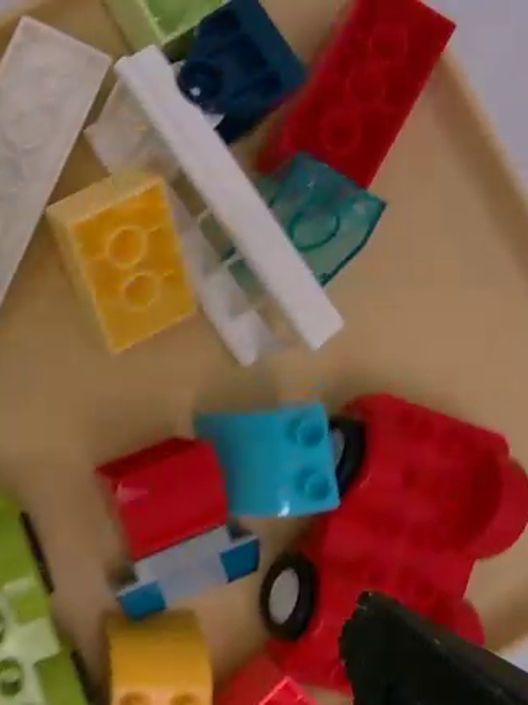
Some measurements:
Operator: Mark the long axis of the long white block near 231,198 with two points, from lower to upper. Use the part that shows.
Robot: 330,339 and 128,52
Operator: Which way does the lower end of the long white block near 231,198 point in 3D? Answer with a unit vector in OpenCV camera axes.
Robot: [0.55, 0.82, 0.15]
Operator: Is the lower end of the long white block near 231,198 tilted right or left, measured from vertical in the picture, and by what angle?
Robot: right by 35 degrees
